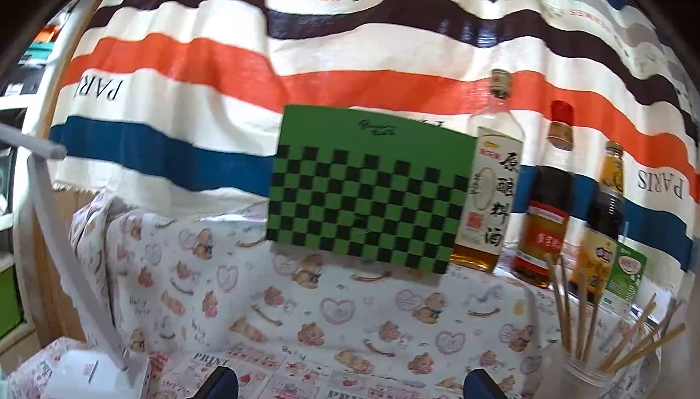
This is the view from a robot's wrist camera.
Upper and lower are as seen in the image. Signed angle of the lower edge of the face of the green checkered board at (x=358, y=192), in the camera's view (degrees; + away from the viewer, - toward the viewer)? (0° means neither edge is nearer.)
3
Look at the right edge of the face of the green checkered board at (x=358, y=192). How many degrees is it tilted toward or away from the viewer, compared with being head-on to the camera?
4 degrees toward the viewer
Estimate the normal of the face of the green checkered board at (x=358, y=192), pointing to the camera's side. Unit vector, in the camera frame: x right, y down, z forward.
(-0.11, 0.07, -0.99)
